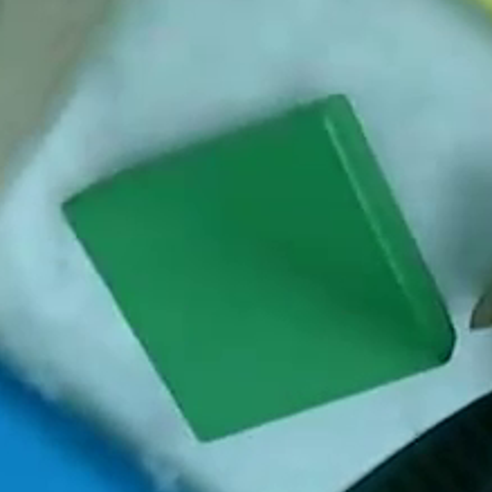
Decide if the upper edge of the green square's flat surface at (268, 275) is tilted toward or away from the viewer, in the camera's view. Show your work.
Normal (right, down, forward): x=-0.28, y=0.38, z=-0.88
Result: Toward the viewer.
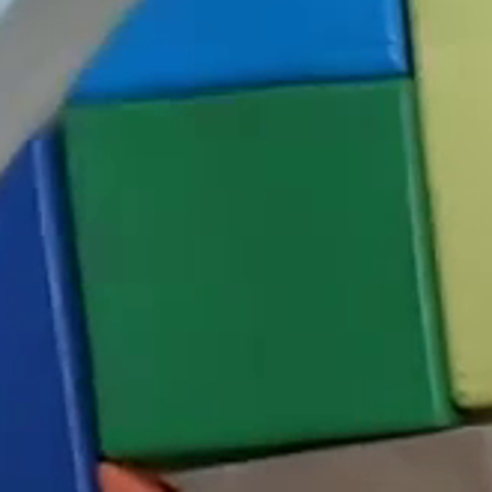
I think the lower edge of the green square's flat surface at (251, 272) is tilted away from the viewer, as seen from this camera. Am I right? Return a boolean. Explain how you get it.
Normal (right, down, forward): x=-0.39, y=-0.16, z=-0.91
Result: False
